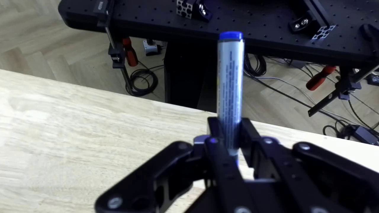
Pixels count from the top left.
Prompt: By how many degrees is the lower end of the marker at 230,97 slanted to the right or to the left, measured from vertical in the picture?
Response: 0°.

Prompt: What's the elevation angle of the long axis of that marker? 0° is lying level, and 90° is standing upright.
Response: 41°.

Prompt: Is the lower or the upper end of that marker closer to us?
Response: Upper.

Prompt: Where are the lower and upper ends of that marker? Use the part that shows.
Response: 230,161 and 230,31

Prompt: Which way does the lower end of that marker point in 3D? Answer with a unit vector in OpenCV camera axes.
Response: [0.04, 0.97, 0.23]

